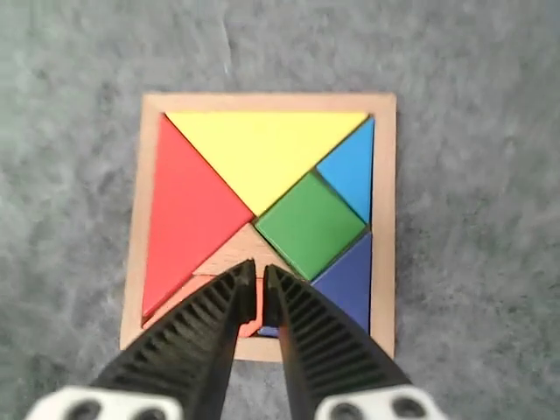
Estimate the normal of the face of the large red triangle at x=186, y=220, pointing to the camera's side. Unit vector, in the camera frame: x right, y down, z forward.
[-0.19, -0.10, -0.98]
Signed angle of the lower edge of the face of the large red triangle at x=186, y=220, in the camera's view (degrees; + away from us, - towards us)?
-5
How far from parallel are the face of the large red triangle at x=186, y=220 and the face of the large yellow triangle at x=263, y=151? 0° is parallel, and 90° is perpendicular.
1 degree
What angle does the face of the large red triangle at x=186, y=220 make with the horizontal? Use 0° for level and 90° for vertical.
2 degrees
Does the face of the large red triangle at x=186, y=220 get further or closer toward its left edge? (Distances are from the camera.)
further
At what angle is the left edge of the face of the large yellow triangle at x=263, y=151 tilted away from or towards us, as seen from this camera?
14 degrees away
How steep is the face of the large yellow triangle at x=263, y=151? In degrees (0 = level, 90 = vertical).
3 degrees
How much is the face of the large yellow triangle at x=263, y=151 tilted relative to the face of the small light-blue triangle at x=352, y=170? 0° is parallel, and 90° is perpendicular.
3 degrees
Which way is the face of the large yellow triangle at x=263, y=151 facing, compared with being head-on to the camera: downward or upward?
up
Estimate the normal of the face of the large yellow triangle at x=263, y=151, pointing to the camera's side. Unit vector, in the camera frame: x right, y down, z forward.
[-0.19, -0.13, -0.97]
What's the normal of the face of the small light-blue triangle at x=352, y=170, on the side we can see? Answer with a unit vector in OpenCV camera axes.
[-0.16, -0.10, -0.98]
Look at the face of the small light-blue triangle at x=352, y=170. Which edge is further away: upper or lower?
upper
